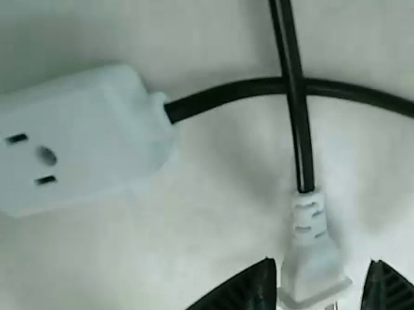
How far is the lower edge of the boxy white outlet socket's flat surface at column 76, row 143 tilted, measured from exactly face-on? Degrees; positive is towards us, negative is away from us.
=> -25
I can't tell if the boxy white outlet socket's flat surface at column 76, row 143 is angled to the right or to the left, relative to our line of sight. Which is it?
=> left
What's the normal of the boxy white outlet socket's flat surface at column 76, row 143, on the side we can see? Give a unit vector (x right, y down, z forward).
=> x=-0.25, y=0.37, z=-0.89
